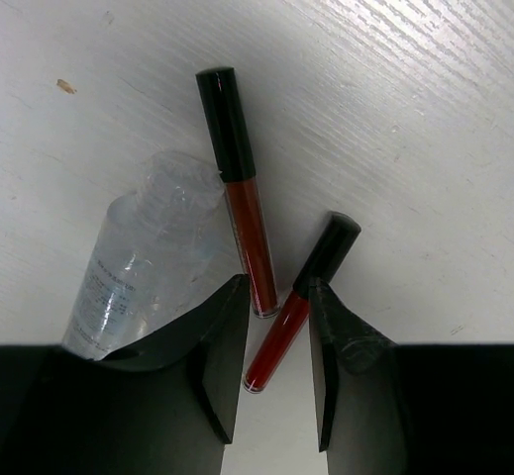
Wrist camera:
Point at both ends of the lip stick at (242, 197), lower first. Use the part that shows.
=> (269, 316) and (212, 69)
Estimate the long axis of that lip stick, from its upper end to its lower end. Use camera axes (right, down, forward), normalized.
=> x=0.19, y=0.86, z=0.47
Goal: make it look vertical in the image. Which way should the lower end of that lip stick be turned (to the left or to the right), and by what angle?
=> Turn it 13° left.
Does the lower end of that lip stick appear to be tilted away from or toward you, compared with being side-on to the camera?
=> Away.
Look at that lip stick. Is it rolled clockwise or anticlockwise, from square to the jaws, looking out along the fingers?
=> Anticlockwise.
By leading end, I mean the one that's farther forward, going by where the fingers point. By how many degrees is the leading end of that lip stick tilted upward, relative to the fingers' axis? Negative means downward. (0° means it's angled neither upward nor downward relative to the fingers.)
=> 69
